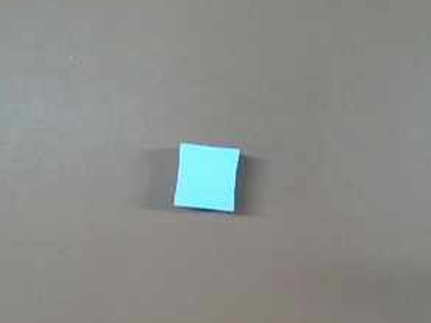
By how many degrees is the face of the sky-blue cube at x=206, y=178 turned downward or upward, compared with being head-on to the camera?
1° upward.
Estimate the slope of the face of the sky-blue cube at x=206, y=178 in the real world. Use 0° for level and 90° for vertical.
1°.
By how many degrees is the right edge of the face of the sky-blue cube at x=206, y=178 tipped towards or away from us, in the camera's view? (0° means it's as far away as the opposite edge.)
0°.
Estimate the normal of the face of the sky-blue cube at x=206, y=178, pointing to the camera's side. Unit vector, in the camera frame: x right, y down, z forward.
[0.02, -0.04, -1.00]
